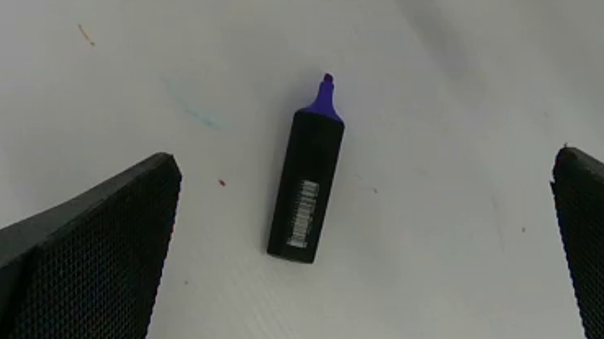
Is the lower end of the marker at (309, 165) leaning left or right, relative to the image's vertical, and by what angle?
left by 12 degrees
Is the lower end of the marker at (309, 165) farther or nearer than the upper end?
nearer
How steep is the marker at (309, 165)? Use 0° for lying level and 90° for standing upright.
1 degree
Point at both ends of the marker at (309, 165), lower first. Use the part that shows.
(289, 259) and (329, 74)
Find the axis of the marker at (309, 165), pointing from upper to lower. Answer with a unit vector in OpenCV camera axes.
(-0.20, 0.94, -0.27)
